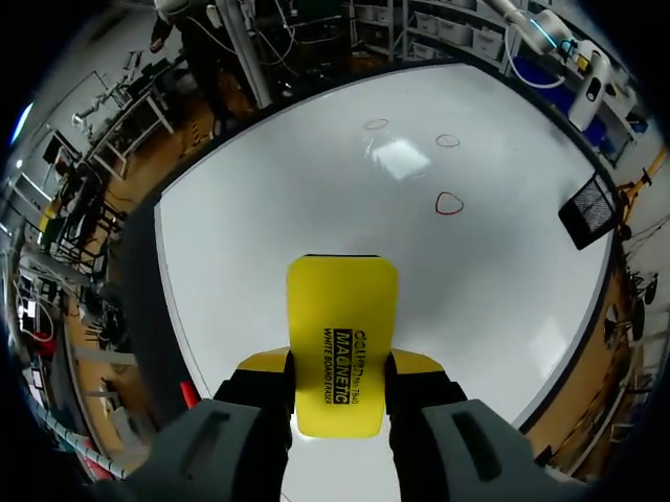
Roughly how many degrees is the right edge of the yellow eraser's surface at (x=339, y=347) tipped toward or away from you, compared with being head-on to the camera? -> Toward by 1°
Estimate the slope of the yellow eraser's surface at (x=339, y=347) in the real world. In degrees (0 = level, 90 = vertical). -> 22°
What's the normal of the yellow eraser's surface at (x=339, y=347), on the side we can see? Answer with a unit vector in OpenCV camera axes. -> x=-0.04, y=-0.01, z=-1.00
